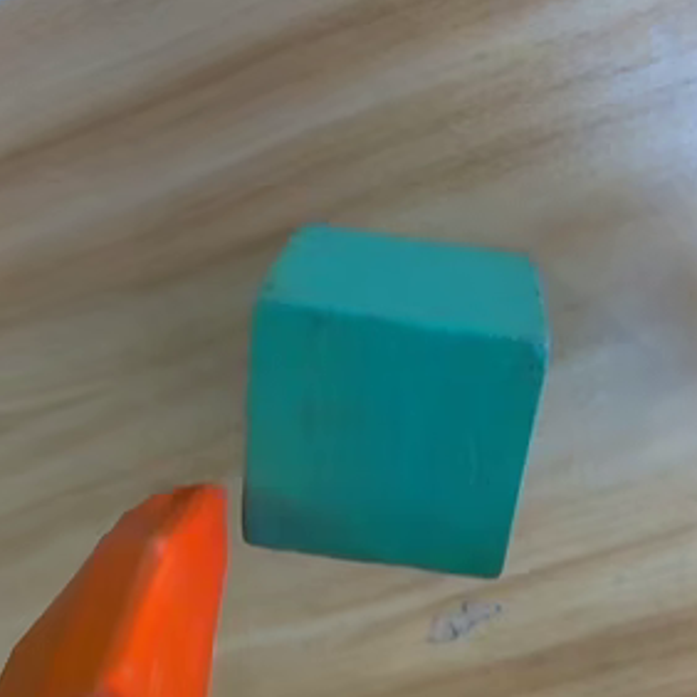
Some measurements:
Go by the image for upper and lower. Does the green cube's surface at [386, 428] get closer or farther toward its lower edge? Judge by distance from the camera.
Farther
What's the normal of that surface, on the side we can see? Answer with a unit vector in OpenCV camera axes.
(-0.12, 0.37, -0.92)
